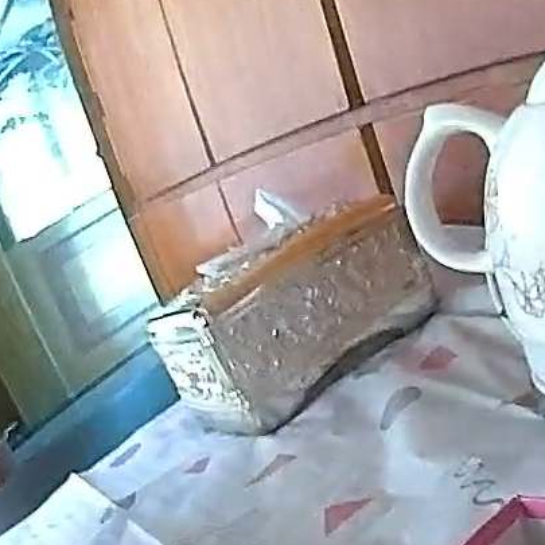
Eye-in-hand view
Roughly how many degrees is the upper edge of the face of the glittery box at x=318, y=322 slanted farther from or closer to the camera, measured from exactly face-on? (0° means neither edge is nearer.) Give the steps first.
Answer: Normal (right, down, forward): x=0.41, y=-0.06, z=-0.91
Result: 0 degrees.
